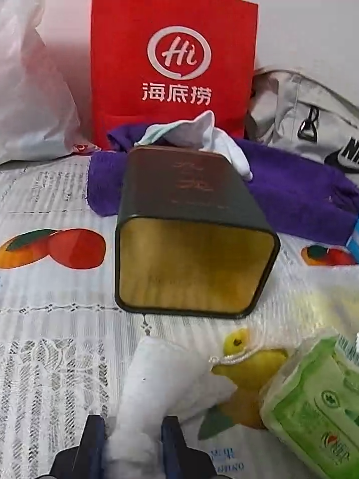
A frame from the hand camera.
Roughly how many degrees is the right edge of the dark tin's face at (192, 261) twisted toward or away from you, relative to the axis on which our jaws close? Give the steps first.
Normal (right, down, forward): [0.08, 0.54, -0.84]
Line between the fingertips: [0.99, 0.04, 0.16]
Result: 2 degrees toward.
